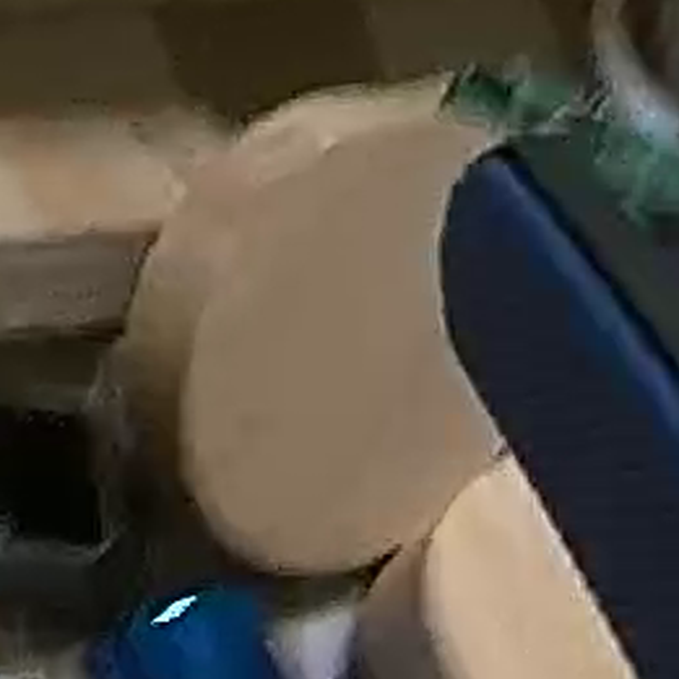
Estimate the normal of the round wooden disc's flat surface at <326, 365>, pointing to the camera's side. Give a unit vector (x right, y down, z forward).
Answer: x=0.61, y=0.27, z=-0.75
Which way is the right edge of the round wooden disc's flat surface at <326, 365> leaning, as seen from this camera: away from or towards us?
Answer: Away
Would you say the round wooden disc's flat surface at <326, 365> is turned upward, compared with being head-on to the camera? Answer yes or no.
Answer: No
